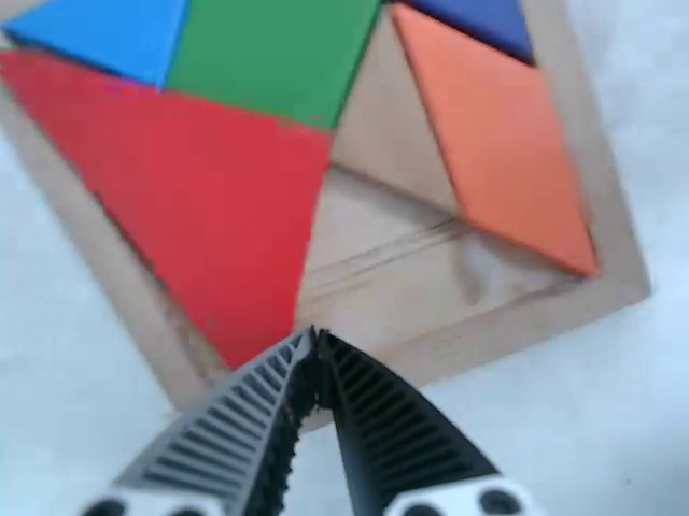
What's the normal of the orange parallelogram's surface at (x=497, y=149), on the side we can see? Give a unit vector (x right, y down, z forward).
[0.04, 0.22, -0.97]
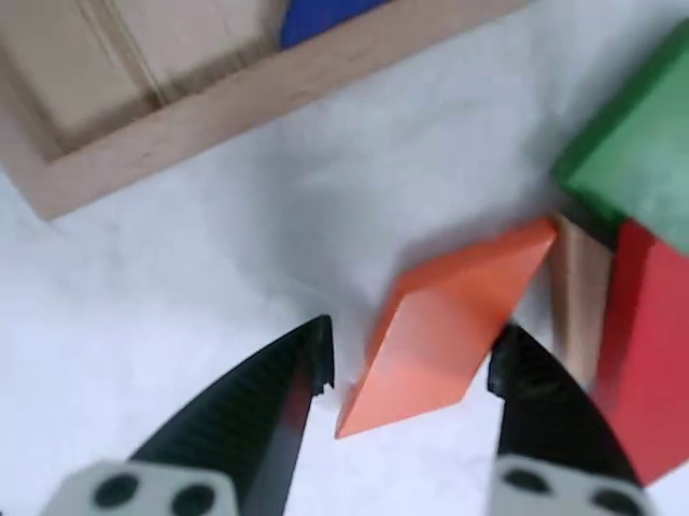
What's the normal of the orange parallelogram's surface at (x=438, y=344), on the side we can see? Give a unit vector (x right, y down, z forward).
[0.00, 0.47, -0.88]
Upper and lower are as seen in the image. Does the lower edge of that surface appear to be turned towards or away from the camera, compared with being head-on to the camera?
away
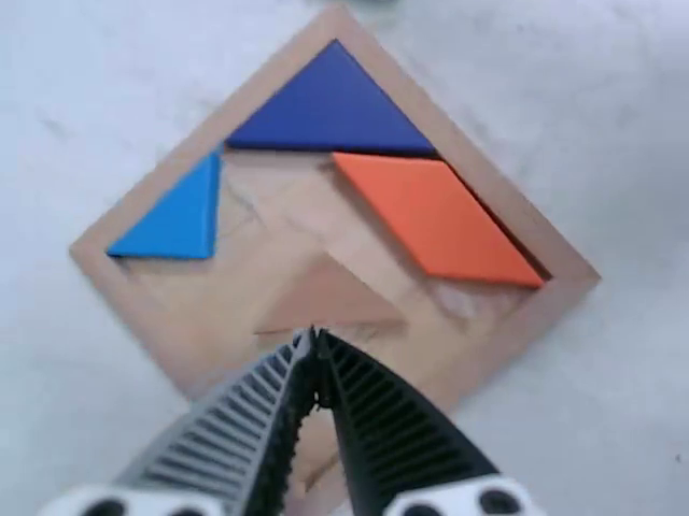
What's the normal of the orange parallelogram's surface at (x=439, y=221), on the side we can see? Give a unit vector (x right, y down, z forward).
[-0.11, -0.03, -0.99]
